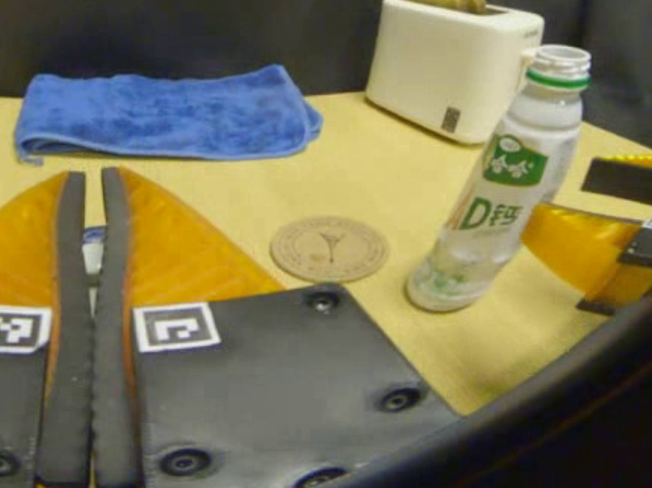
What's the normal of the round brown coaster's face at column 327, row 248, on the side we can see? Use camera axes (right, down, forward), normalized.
[0.24, -0.74, -0.63]
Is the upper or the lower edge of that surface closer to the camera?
the lower edge
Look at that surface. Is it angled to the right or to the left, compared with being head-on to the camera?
to the right
